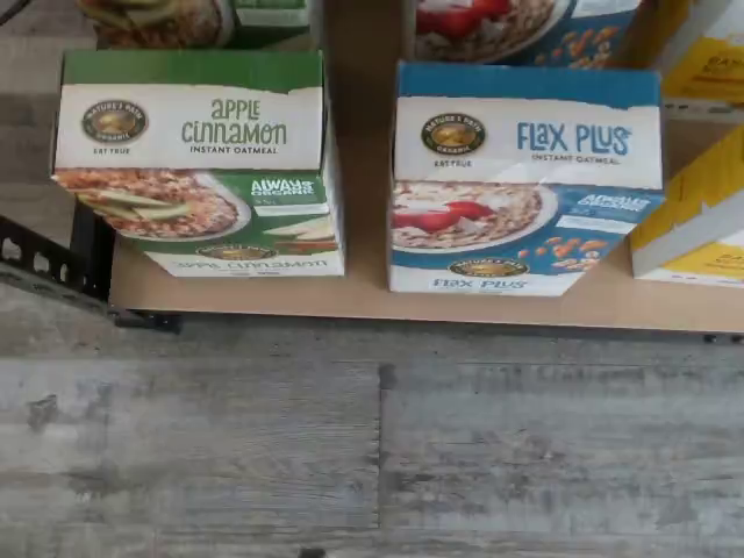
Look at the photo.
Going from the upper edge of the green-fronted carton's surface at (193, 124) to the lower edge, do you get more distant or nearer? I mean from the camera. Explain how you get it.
Normal (right, down, forward): x=-0.01, y=-0.23, z=-0.97
Result: Nearer.

